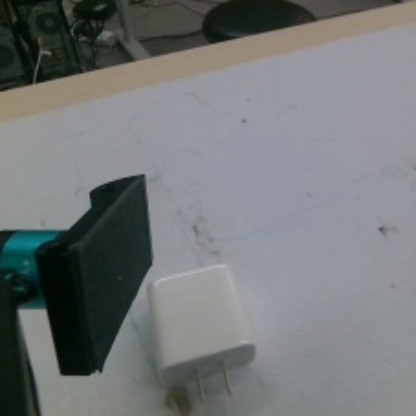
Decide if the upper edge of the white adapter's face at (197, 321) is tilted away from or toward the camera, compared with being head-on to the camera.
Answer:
away
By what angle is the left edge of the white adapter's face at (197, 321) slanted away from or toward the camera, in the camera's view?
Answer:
8 deg away
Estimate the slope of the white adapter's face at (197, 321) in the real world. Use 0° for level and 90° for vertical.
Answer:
2 deg
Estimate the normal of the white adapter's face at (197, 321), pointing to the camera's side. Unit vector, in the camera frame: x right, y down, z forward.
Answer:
x=-0.09, y=-0.66, z=-0.75
